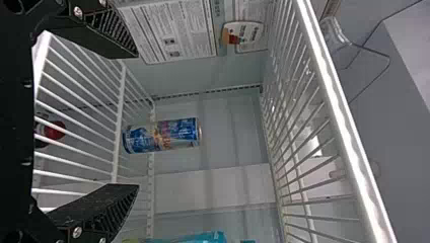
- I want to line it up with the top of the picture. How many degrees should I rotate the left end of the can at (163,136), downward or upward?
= Turn it upward by 6°
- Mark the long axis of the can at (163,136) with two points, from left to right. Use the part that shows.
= (122,141) and (200,133)
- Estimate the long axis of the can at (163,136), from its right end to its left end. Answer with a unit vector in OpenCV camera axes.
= [-0.99, 0.10, 0.03]
